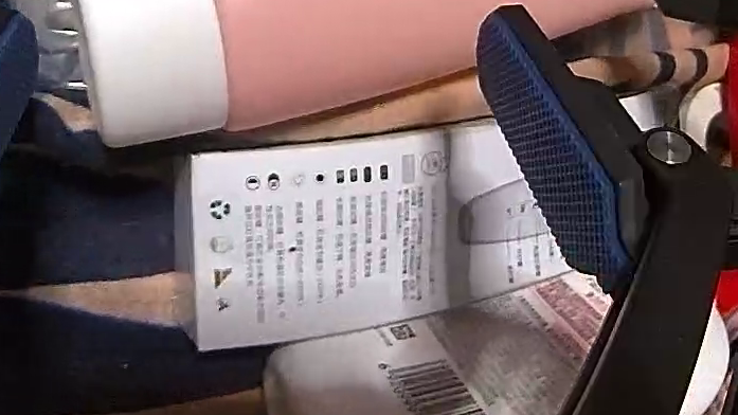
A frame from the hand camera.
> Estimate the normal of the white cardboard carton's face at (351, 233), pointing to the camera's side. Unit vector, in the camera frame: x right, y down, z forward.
x=0.44, y=0.18, z=-0.88
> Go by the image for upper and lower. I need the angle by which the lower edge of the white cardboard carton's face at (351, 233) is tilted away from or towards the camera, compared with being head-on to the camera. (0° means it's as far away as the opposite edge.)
away by 14 deg
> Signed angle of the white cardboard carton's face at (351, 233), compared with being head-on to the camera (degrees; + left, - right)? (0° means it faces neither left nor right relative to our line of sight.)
-25
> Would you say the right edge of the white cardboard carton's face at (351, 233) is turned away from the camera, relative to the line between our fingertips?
yes
